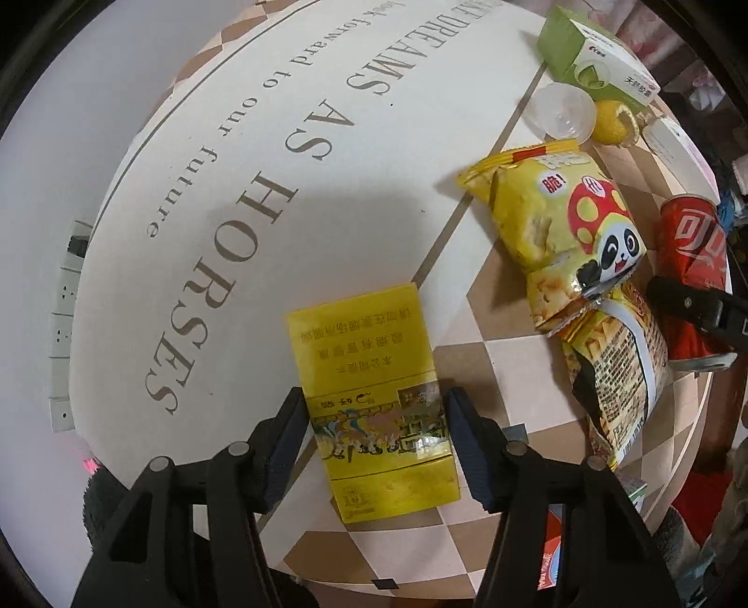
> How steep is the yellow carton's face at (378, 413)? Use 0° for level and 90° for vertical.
2 deg.
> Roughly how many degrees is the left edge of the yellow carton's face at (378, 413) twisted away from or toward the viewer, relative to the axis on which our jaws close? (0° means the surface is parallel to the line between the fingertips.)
2 deg toward.
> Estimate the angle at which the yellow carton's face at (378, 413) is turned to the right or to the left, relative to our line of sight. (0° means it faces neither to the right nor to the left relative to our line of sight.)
3 deg right.
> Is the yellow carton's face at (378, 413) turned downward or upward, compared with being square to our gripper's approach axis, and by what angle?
21 deg up.
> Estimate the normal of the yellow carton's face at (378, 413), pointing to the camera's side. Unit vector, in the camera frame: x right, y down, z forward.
x=0.04, y=-0.14, z=-0.99
